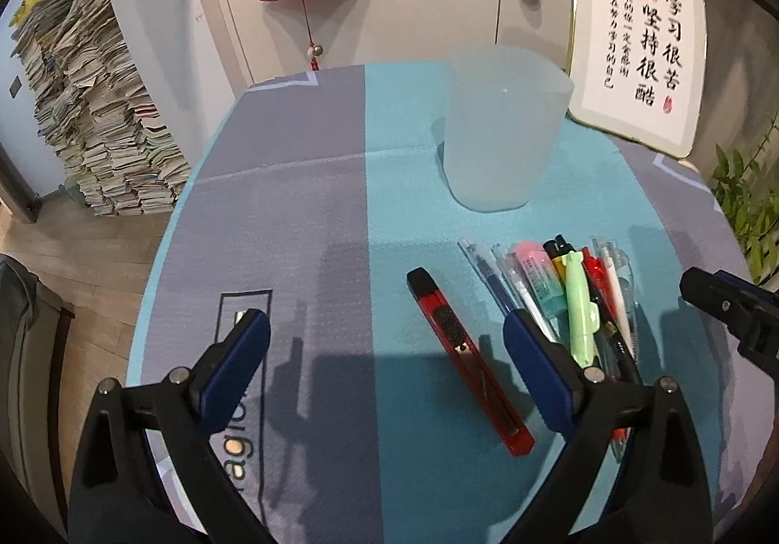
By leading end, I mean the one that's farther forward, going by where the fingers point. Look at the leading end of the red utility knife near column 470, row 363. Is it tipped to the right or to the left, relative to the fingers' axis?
Left.
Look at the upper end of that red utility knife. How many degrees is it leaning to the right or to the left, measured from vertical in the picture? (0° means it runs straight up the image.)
31 degrees left.
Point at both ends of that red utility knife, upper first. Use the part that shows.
column 413, row 269 and column 526, row 455
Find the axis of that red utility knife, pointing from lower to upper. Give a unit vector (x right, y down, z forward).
[-0.44, -0.79, 0.42]
